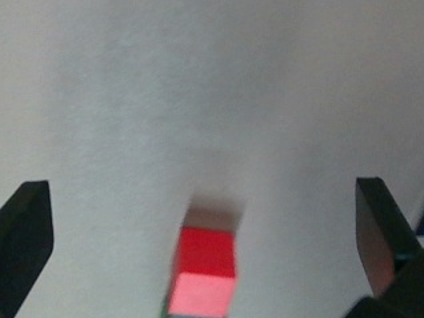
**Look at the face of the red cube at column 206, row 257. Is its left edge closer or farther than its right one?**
Closer

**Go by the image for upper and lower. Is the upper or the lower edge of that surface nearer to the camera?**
The lower edge

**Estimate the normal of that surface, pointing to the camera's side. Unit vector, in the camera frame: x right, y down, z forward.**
x=0.20, y=-0.77, z=-0.60

